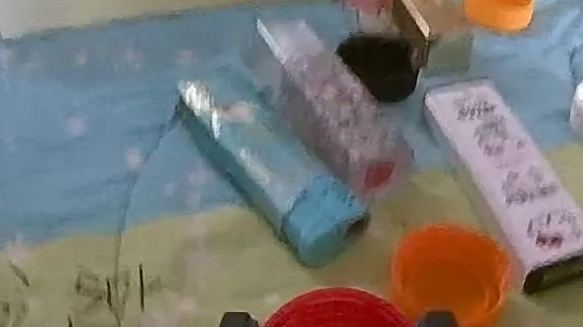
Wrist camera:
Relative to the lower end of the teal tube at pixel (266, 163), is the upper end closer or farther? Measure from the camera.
farther

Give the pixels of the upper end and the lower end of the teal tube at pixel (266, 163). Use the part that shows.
(185, 79) and (347, 245)

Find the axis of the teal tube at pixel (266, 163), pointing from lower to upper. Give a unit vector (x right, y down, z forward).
(-0.56, -0.54, 0.63)

